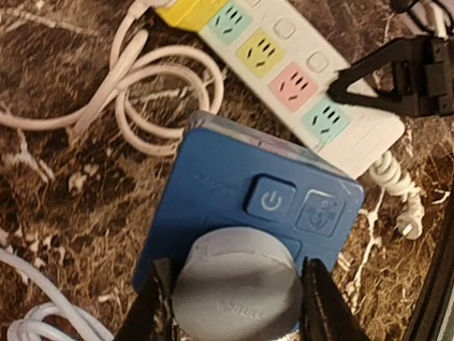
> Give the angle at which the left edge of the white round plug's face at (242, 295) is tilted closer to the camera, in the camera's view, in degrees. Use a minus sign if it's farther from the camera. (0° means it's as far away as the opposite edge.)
4
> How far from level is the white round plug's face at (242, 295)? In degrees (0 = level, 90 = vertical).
36°.
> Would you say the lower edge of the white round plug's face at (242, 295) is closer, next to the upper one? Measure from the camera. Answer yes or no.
No.
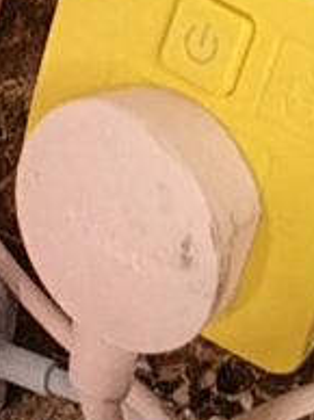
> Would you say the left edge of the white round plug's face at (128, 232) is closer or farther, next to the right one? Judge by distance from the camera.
Farther.
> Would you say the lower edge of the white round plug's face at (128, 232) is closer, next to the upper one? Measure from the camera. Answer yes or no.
No.
